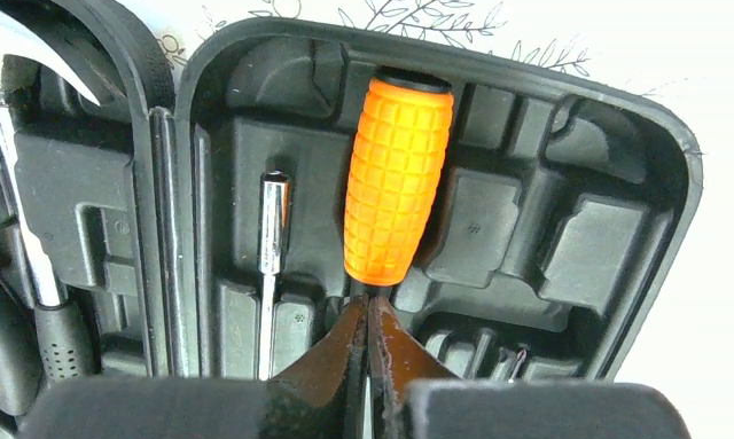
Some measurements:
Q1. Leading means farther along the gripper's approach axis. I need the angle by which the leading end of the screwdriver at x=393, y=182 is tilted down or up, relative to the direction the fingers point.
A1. Up by 67 degrees.

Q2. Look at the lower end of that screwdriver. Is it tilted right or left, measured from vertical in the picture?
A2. Left.

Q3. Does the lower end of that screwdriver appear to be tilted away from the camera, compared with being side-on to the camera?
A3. Yes.

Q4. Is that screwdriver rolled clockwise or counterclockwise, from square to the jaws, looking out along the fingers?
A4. Clockwise.

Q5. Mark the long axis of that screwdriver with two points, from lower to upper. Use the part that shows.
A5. x=373, y=286 and x=413, y=71

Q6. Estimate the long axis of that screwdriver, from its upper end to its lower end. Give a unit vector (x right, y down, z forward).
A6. x=-0.15, y=0.90, z=0.40

